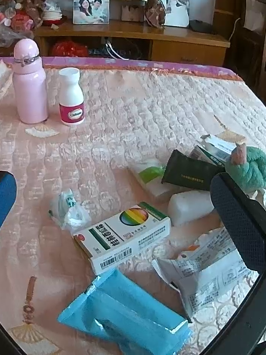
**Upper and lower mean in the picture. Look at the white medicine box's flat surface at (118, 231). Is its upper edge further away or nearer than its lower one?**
further away

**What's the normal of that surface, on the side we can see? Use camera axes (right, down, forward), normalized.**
(-0.08, -0.85, -0.52)

